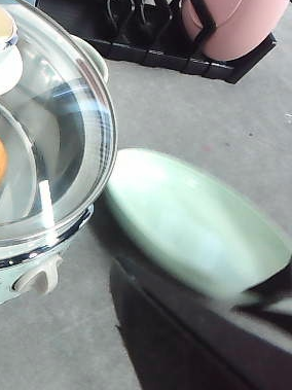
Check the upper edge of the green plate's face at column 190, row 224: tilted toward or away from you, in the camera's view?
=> away from me
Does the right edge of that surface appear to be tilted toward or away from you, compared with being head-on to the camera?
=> away from me
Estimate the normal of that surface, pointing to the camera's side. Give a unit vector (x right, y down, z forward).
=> [0.52, -0.52, -0.68]
